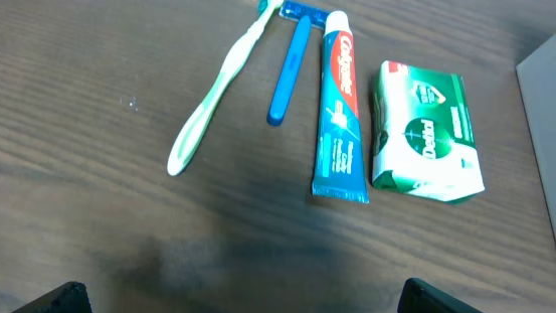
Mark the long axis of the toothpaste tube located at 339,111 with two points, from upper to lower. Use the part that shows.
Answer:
337,11 and 340,202
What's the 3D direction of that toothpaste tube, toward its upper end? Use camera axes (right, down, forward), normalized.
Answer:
x=0.05, y=-0.90, z=0.44
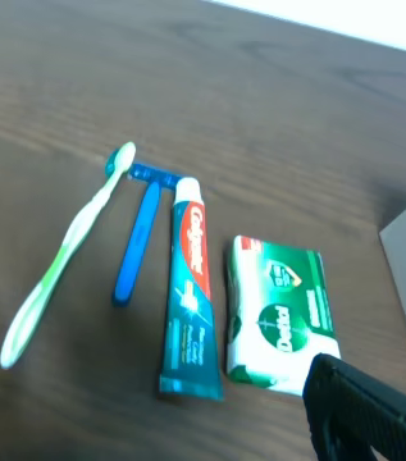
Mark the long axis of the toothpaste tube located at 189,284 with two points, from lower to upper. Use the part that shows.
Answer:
191,397 and 188,178
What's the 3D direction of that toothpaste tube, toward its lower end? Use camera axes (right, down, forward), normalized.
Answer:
x=0.03, y=0.84, z=-0.54
